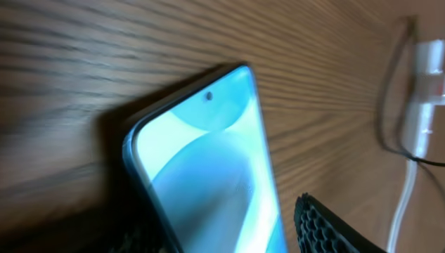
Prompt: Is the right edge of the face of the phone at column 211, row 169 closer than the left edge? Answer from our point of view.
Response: No.

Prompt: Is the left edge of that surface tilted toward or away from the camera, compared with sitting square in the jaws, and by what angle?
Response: Toward by 44°.

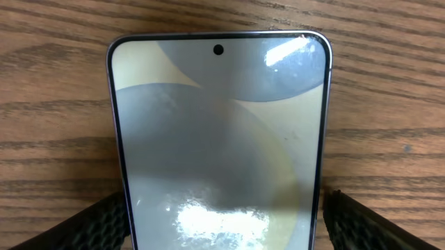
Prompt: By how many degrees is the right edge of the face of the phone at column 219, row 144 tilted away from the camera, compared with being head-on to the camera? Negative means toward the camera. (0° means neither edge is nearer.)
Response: 1

